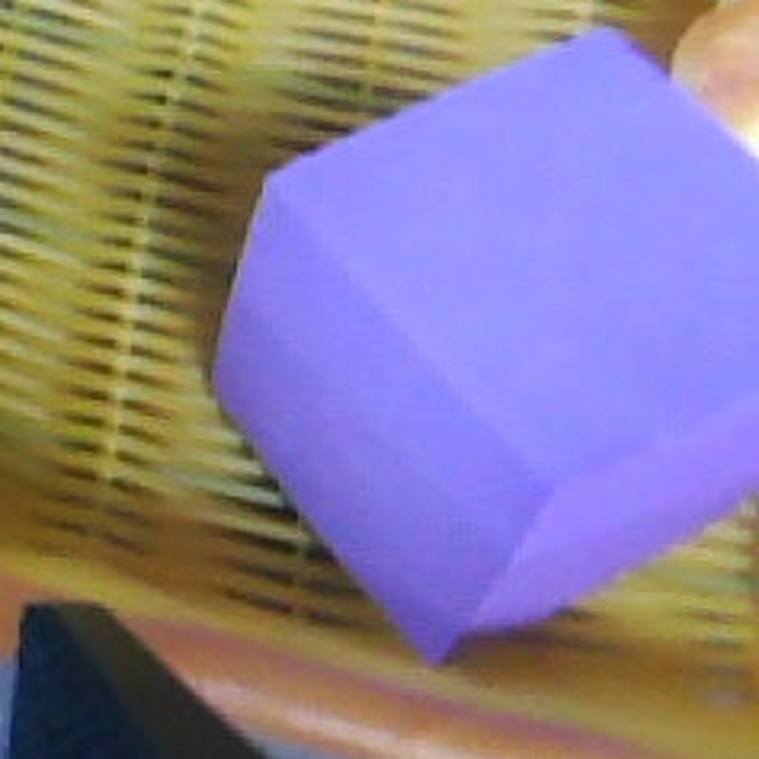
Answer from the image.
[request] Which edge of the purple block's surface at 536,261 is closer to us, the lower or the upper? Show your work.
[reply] Normal (right, down, forward): (0.23, -0.53, -0.82)
Result: Lower.
